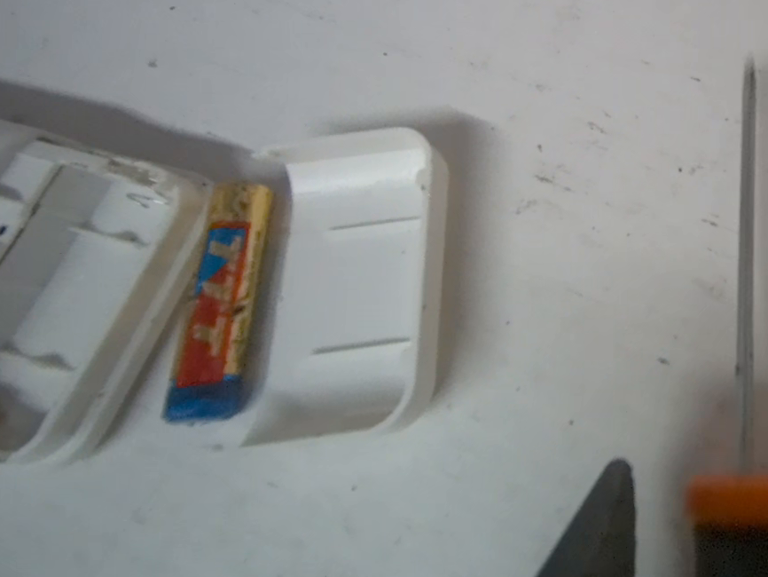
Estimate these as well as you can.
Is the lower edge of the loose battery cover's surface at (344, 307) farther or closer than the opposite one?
closer
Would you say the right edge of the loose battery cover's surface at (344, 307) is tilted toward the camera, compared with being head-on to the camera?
yes
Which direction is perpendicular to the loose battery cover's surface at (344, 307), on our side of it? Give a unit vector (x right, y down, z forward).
x=-0.55, y=-0.17, z=-0.82
